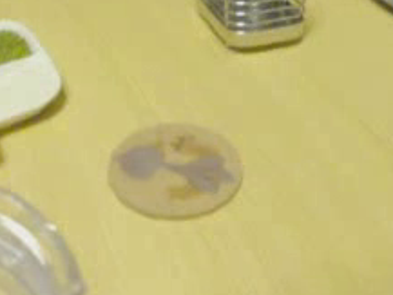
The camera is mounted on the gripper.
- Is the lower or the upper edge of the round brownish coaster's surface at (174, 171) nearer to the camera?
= Lower.
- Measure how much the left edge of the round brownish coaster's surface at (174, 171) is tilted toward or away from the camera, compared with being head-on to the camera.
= Away by 2°.
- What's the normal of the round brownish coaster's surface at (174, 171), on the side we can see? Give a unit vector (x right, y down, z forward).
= (0.00, -0.70, -0.72)
